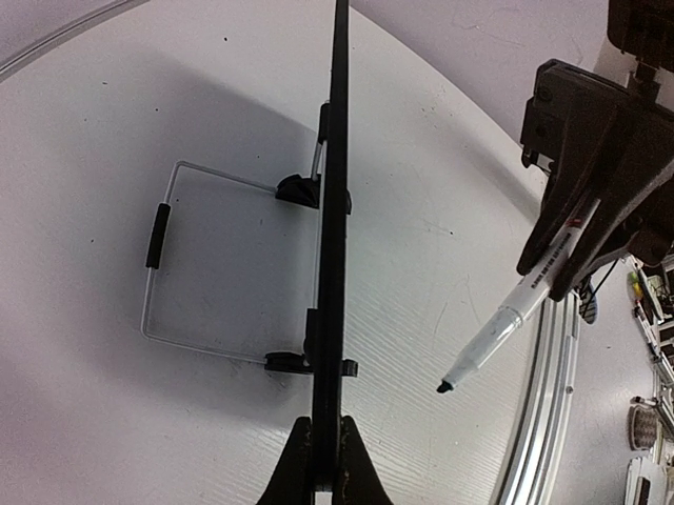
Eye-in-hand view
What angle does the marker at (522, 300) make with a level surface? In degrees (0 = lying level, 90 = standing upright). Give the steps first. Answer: Ends: upper (593, 197); lower (440, 394)
Axis, lower to upper (right, down, forward): (0.74, -0.64, 0.21)
Up: (0.44, -0.37, -0.82)
Result: 23°
